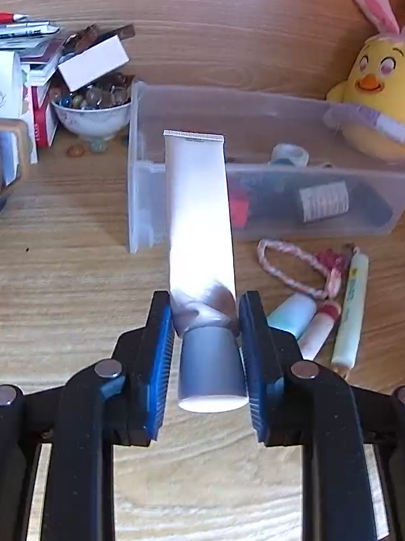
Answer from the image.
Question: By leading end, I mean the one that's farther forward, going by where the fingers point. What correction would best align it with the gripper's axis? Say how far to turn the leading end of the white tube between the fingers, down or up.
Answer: turn it 33° down

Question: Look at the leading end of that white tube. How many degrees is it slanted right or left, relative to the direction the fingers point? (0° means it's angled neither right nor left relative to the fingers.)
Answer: 4° left

